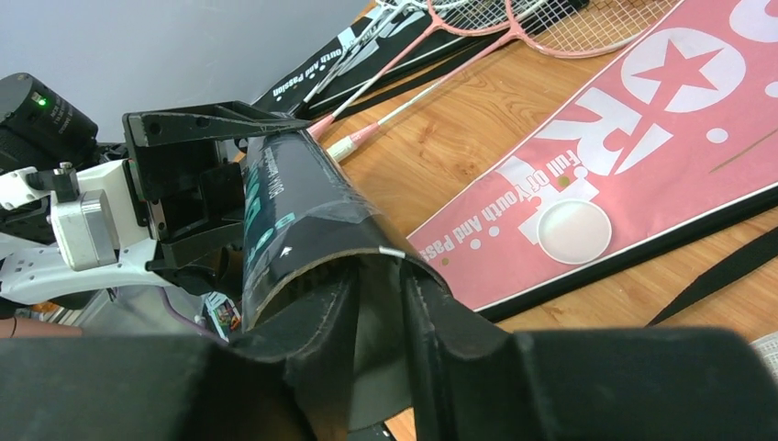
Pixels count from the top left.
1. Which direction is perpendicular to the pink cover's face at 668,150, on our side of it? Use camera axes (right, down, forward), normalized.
x=-0.45, y=-0.38, z=-0.81
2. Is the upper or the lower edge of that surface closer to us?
lower
